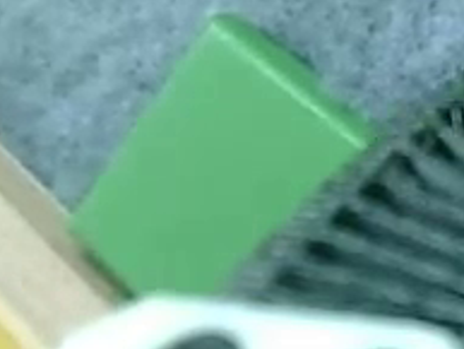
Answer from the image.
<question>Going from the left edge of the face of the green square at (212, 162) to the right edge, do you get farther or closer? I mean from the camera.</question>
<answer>closer</answer>
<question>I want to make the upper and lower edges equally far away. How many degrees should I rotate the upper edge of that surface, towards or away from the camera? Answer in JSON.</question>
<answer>{"turn": "away", "degrees": 1}</answer>
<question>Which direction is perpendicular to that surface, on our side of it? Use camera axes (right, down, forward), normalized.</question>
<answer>(-0.59, 0.02, -0.81)</answer>
